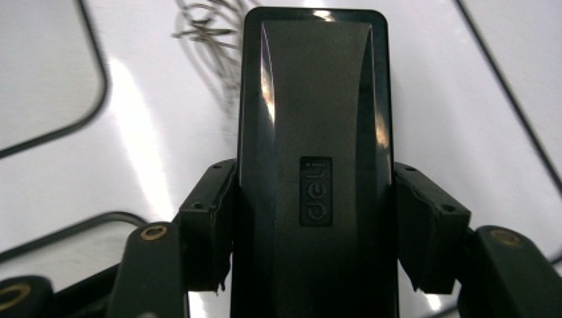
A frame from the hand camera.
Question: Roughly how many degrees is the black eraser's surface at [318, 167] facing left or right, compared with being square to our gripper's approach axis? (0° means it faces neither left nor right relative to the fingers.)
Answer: 2 degrees left

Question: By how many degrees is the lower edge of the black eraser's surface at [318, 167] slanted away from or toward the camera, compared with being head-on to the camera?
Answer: 6 degrees toward

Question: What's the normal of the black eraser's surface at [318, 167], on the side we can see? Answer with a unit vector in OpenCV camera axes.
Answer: (-0.02, -0.14, -0.99)

